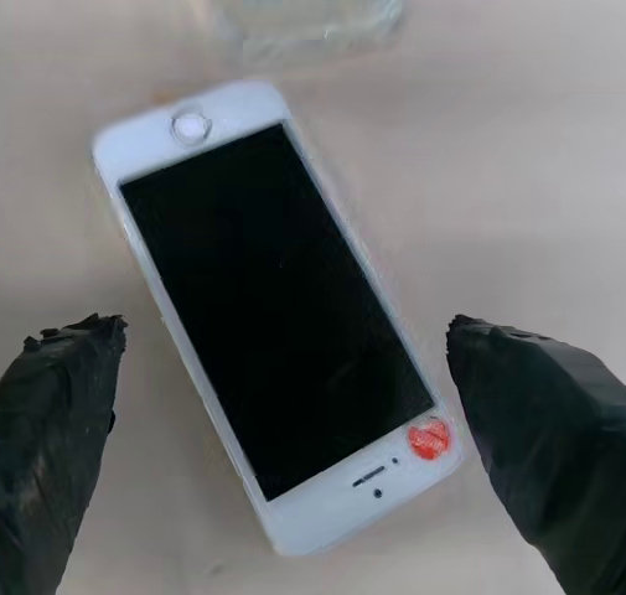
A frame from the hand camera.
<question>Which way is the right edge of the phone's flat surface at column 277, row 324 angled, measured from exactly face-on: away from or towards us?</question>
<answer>away from us</answer>
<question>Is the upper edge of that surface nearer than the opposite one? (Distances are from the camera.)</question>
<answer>no</answer>
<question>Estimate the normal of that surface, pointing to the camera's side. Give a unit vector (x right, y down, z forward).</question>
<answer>[0.22, -0.29, -0.93]</answer>
